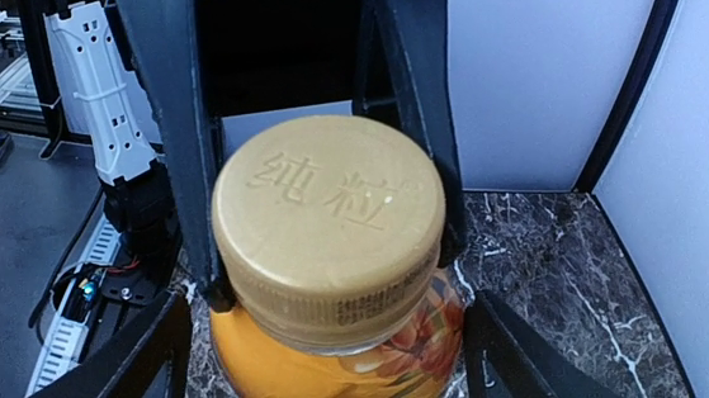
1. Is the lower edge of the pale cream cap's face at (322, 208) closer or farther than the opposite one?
Closer.
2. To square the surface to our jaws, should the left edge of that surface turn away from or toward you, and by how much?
Turn it toward me by 1 degree.
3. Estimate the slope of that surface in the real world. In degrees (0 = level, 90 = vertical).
11 degrees.
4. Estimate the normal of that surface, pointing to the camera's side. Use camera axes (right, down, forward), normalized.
x=0.01, y=-0.60, z=-0.80
